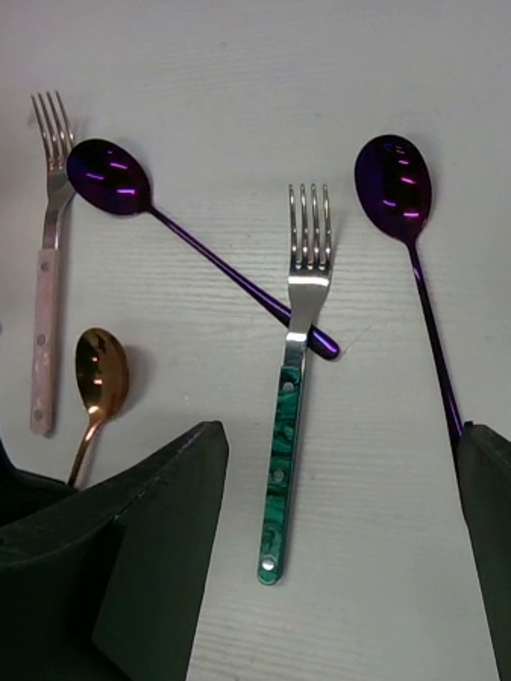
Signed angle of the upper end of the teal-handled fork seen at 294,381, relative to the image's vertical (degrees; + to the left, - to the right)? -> -8
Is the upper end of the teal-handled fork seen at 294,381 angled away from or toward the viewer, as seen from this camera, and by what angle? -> away by 7°
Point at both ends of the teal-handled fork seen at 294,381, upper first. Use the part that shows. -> 321,185 and 265,584
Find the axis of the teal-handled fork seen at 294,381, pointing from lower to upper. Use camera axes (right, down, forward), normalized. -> [0.15, -0.98, 0.16]
